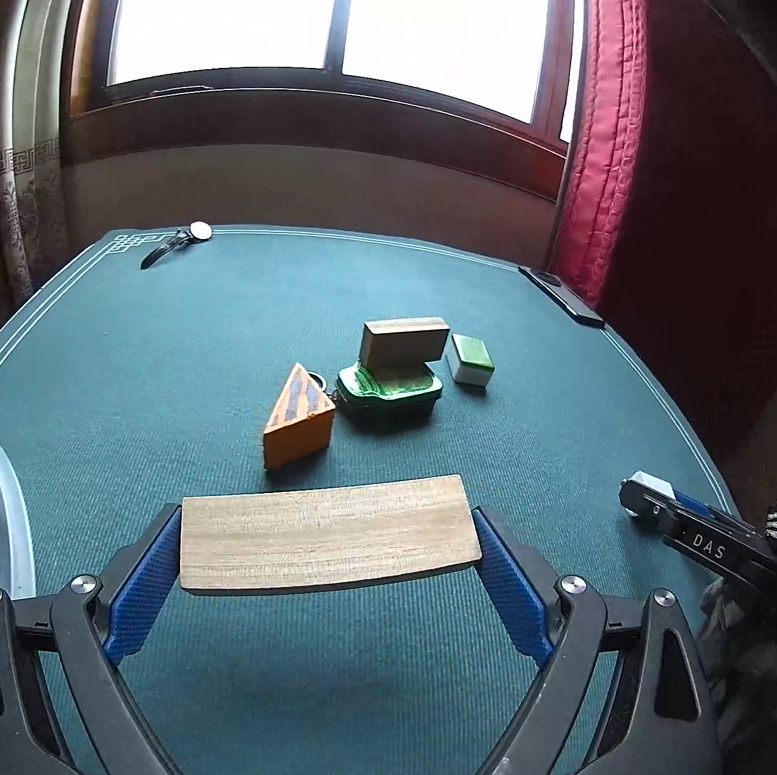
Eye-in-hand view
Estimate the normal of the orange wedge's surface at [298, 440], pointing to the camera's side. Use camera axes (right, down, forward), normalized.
(0.63, 0.59, -0.51)
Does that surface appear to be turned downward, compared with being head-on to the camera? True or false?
True.
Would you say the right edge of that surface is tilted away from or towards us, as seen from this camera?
Away from us.
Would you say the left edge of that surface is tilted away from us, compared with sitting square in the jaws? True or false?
False.
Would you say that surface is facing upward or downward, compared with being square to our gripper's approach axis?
Downward.
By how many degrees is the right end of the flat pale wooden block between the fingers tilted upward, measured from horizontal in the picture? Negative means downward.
7
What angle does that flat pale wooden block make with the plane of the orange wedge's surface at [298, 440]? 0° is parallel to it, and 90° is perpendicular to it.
24 deg.
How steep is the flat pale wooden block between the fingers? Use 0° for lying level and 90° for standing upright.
6 deg.
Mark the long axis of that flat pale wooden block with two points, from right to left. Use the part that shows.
[476, 513] and [177, 549]
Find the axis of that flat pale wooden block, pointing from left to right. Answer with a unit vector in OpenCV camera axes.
(0.96, -0.08, 0.28)
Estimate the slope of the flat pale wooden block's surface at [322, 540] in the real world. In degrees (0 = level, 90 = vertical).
10 deg.
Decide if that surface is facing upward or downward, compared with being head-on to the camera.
Upward.
